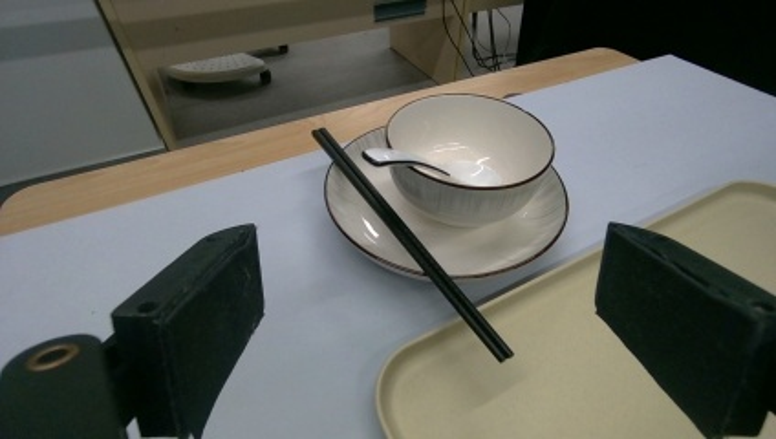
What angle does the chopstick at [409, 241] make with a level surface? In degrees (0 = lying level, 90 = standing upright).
3°
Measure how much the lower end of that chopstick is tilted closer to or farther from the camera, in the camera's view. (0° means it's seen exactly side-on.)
closer by 36°
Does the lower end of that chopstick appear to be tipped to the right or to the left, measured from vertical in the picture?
right
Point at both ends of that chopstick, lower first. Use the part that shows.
[507, 359] and [316, 128]
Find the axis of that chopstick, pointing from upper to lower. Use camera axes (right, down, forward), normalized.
[0.52, 0.63, -0.58]
